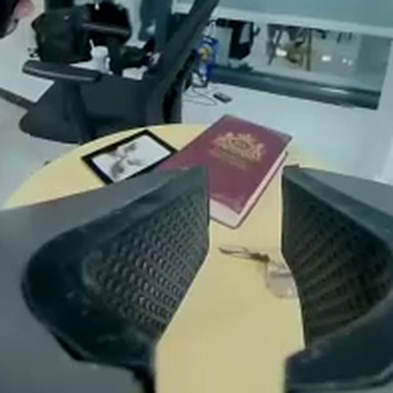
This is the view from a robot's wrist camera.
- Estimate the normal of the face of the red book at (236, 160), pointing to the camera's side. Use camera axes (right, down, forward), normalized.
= [0.01, -0.69, -0.72]
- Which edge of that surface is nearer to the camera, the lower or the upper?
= Lower.
